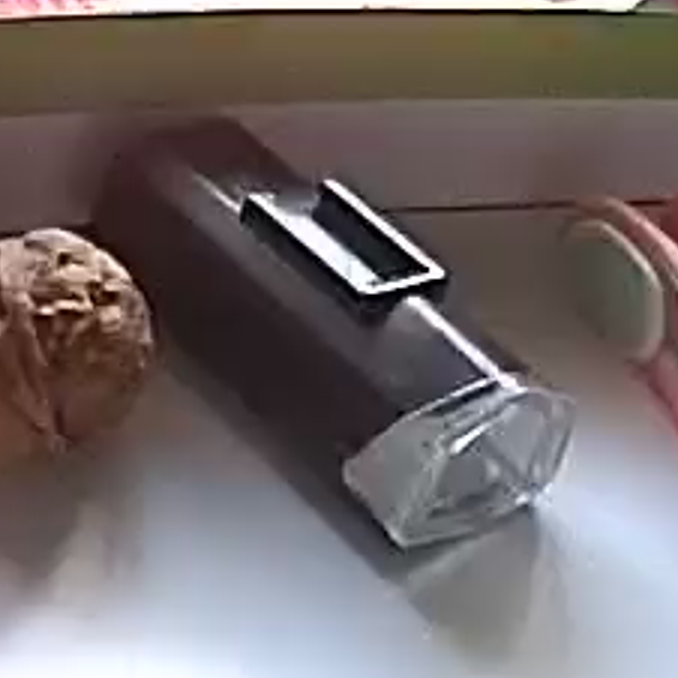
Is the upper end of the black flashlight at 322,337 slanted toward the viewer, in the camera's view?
no
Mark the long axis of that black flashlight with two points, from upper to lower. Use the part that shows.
132,146 and 509,530
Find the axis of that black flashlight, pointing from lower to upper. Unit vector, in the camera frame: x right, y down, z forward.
[-0.61, -0.63, 0.48]
